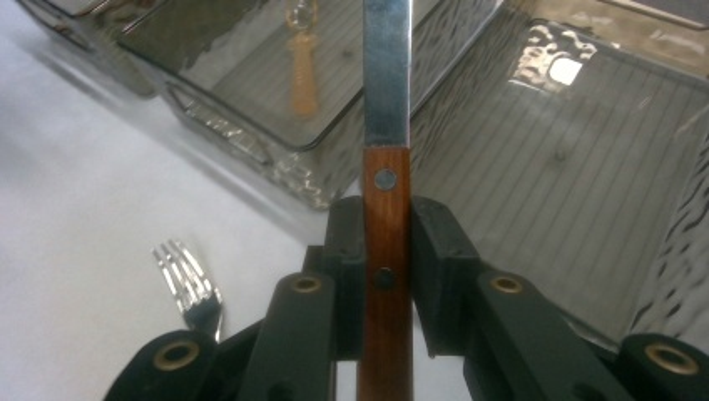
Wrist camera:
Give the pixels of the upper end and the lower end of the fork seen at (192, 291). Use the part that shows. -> (165, 241) and (219, 340)
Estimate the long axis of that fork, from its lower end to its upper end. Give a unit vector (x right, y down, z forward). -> x=-0.62, y=-0.66, z=0.44
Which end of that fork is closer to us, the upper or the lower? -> Lower
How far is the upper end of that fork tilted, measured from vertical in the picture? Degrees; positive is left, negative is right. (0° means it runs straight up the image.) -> 29
